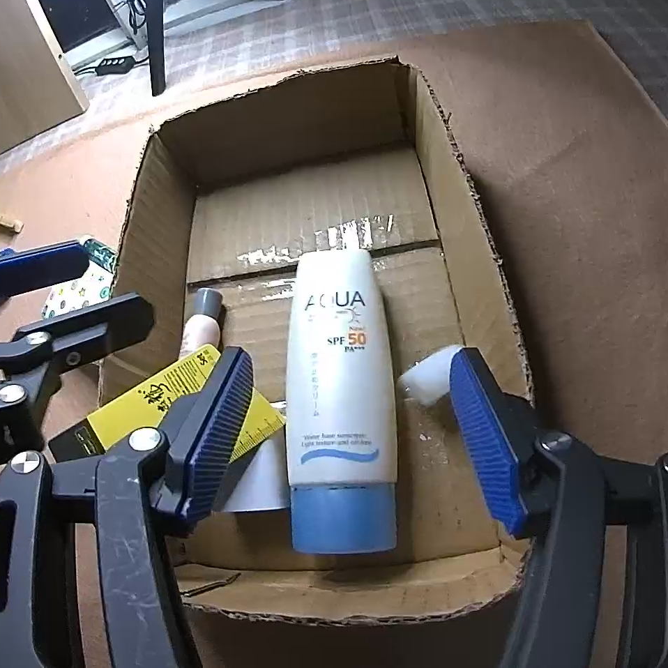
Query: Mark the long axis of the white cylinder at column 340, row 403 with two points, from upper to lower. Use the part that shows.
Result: column 332, row 250 and column 350, row 553
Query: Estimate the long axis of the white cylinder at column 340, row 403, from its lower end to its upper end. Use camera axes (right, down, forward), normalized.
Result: x=-0.05, y=-0.92, z=0.39
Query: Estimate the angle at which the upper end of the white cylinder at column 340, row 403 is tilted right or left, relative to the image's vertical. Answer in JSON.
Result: {"direction": "left", "degrees": 3}
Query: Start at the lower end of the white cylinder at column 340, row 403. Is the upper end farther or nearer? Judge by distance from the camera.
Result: Farther.
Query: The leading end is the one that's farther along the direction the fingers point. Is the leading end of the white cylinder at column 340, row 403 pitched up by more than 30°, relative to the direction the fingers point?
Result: Yep.
